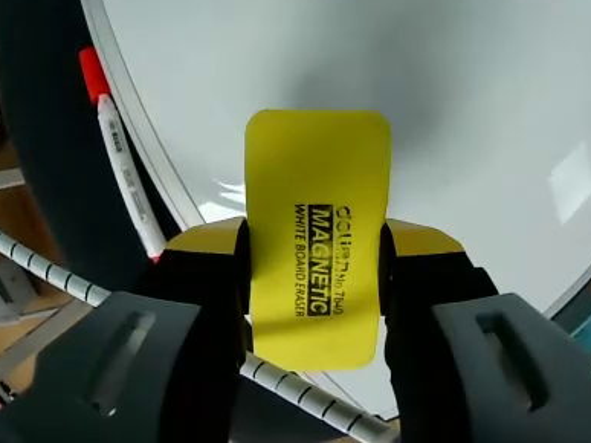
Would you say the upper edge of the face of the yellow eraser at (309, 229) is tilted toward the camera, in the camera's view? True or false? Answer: true
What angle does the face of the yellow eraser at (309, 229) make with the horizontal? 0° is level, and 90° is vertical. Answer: 3 deg
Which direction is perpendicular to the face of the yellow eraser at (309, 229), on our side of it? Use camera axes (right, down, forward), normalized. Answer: [-0.06, 0.28, -0.96]
